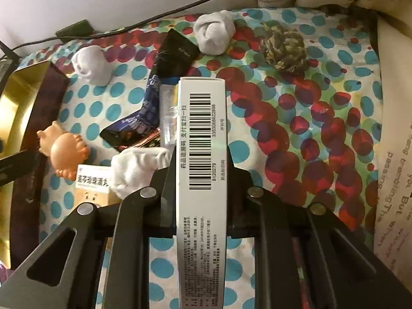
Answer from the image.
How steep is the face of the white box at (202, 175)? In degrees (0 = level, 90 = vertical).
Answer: 19°.
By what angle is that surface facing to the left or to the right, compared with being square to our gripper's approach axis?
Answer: 0°.
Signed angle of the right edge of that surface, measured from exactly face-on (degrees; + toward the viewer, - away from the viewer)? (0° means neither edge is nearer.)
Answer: -1
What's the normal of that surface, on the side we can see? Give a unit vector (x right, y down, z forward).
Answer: (0.03, 0.01, -1.00)
